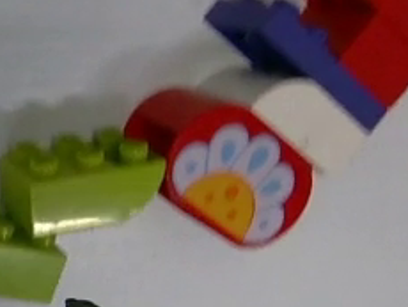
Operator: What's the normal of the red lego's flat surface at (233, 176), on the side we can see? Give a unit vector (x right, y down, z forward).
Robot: [0.55, 0.28, -0.79]
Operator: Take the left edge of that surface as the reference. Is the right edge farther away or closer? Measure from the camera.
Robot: Farther away
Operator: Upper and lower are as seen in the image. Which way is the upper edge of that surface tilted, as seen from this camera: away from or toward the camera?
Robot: Toward
